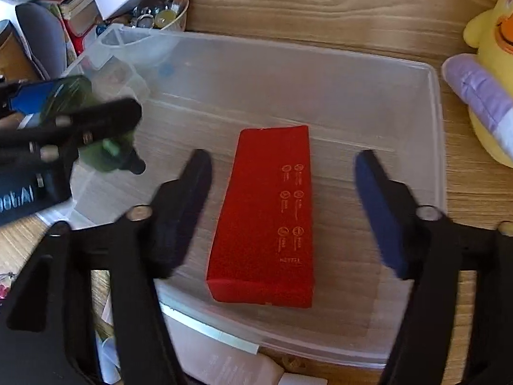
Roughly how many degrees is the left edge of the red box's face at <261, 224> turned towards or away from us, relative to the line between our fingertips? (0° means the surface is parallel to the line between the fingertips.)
3° away
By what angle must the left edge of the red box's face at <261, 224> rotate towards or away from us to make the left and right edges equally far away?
Turn it 7° towards us
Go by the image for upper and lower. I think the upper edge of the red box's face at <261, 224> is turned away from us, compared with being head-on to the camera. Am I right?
Yes
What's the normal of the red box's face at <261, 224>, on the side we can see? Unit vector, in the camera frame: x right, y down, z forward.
x=-0.11, y=-0.60, z=-0.79
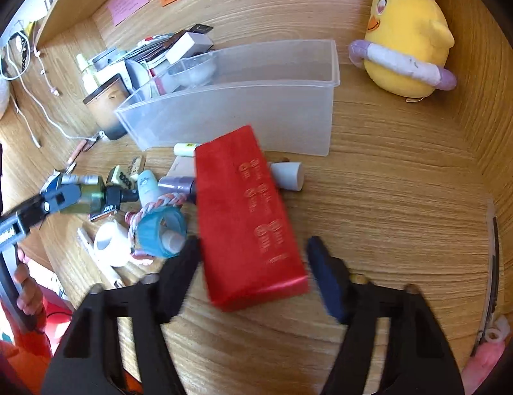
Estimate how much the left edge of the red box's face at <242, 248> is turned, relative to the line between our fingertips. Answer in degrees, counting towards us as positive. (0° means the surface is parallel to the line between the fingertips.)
-16
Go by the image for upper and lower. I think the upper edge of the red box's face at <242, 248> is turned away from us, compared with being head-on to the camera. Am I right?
Yes
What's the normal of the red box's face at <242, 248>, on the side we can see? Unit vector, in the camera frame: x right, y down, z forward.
x=-0.25, y=-0.53, z=-0.81
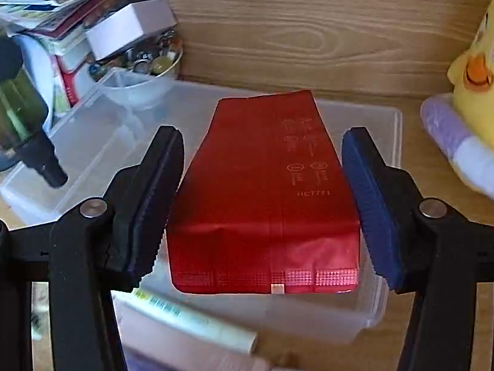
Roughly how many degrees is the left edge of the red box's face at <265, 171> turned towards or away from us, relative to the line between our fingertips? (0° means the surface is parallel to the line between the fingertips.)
4° away
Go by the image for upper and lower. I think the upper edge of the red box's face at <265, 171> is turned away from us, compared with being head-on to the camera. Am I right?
Yes
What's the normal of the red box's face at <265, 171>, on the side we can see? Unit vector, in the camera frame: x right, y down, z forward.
x=-0.08, y=-0.85, z=-0.52
